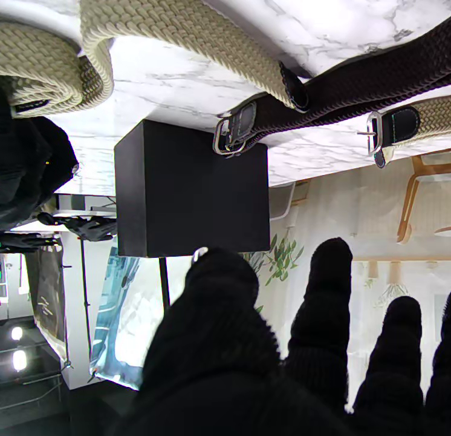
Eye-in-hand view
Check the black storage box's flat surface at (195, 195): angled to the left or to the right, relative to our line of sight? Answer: To the right.
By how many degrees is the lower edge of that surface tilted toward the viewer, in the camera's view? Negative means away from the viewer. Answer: 4
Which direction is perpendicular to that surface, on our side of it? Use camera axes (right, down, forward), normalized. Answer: (0.42, -0.02, -0.91)
